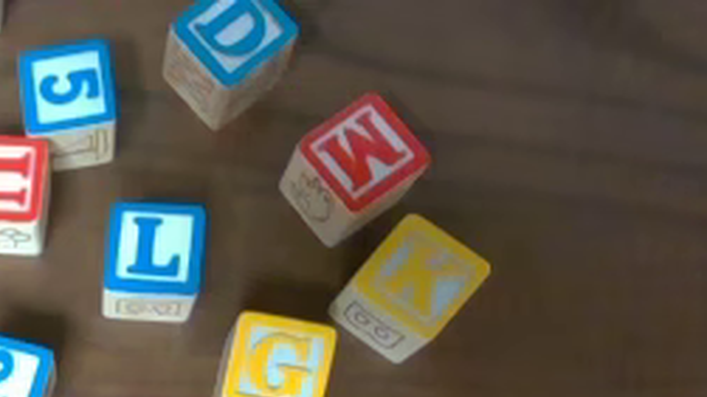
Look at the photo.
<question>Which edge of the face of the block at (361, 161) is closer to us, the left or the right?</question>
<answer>The left edge</answer>
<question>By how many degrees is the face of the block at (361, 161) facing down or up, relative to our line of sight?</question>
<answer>25 deg up</answer>
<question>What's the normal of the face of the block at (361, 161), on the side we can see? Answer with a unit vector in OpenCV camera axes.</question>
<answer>(0.23, -0.39, -0.89)</answer>
